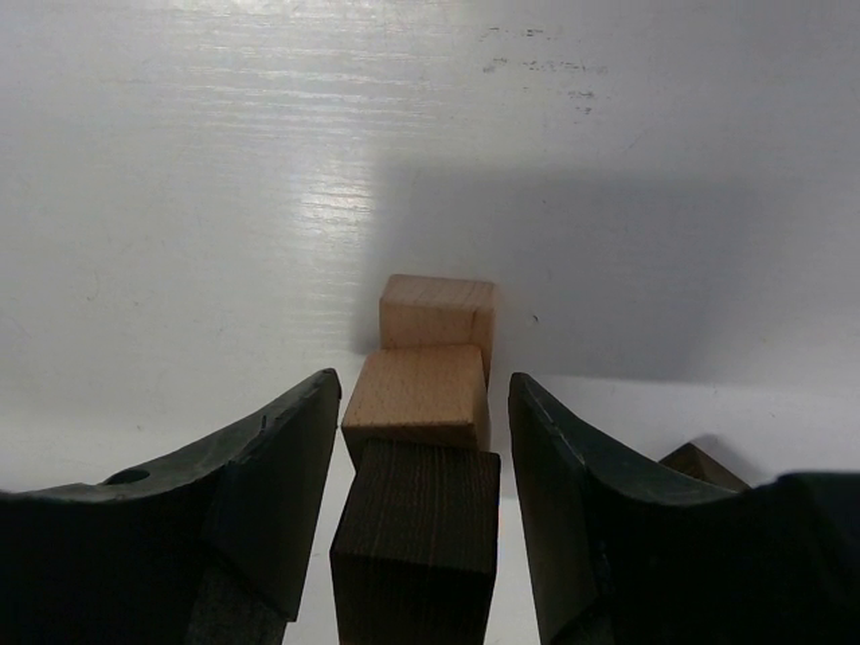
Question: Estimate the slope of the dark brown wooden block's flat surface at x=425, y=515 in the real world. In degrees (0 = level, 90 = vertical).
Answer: 88 deg

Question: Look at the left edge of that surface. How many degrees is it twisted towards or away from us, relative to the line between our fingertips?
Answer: towards by 2 deg

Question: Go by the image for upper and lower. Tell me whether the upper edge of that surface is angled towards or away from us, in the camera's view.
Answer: away

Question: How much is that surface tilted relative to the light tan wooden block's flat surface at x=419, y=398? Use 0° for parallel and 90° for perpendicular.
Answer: 9 deg

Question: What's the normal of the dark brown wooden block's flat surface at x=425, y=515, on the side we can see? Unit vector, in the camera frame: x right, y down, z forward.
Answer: x=0.02, y=-0.82, z=-0.57

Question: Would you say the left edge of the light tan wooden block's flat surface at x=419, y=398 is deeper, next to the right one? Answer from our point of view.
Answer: yep

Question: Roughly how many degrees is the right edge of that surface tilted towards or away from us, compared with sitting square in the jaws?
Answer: towards by 7 deg

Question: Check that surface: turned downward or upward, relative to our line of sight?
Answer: up

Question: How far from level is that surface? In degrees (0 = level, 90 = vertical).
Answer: 89 deg

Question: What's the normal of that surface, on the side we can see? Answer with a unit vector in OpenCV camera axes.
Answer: x=-0.13, y=-0.84, z=-0.53

